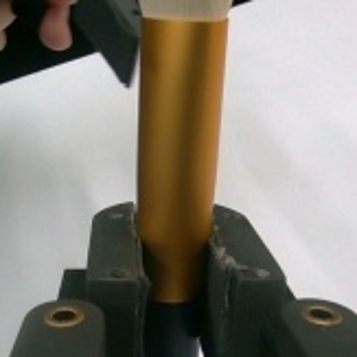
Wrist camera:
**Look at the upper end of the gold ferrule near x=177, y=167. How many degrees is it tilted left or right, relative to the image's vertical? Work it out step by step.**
Ends: upper x=181, y=18; lower x=174, y=301
Result: right by 2 degrees

